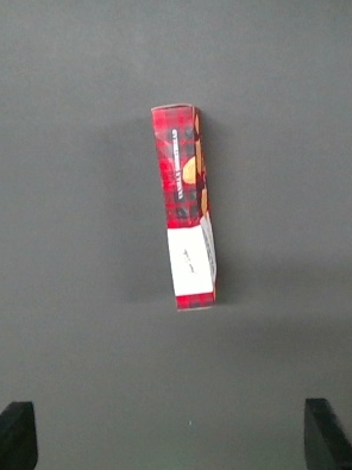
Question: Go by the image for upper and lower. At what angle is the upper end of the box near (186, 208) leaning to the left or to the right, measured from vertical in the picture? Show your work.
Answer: Ends: upper (173, 104); lower (199, 308)
Result: 7 degrees left

